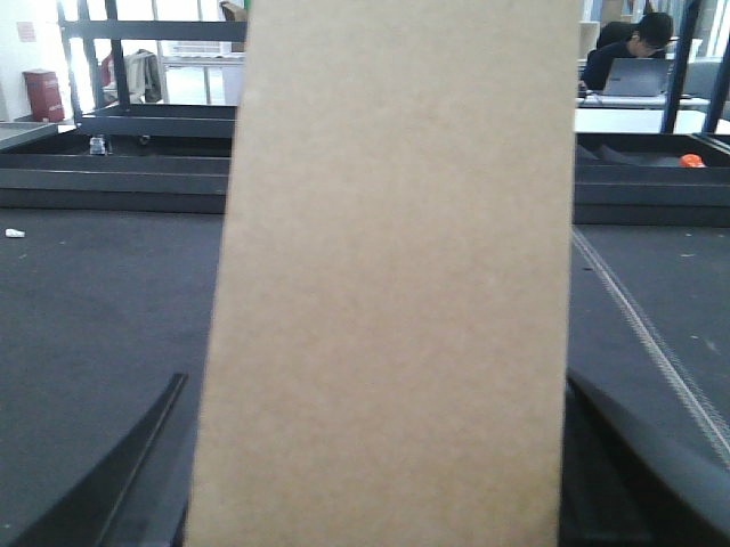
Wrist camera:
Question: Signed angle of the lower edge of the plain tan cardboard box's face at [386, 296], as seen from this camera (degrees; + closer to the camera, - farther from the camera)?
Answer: 2

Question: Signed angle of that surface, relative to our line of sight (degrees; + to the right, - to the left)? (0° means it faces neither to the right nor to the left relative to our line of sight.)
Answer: 0

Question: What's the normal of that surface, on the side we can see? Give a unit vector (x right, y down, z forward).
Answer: x=-0.04, y=-0.07, z=-1.00

